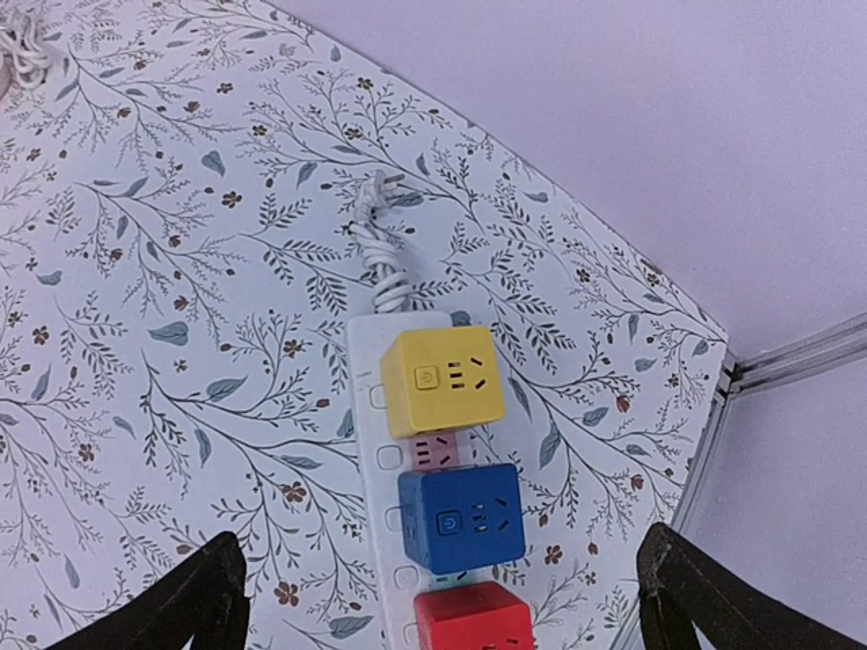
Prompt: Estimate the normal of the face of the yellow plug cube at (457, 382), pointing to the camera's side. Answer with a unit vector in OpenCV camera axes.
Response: x=0.29, y=-0.31, z=-0.90

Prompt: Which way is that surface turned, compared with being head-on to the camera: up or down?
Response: up

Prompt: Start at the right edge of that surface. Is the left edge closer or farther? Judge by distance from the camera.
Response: closer

